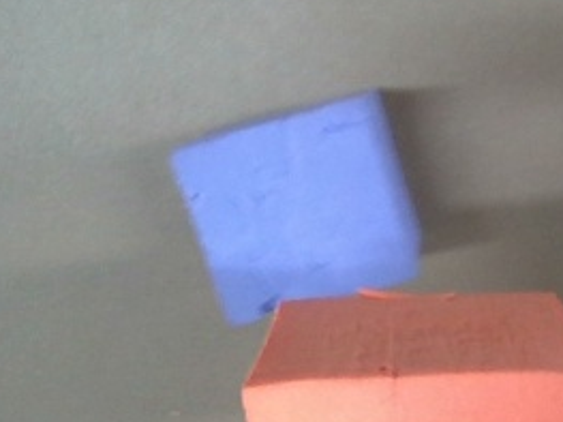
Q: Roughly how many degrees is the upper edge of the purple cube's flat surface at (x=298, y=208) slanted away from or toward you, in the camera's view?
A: Toward by 12°
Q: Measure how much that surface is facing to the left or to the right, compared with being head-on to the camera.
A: Left by 9°
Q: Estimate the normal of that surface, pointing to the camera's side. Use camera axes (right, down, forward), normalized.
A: [-0.17, 0.21, -0.96]
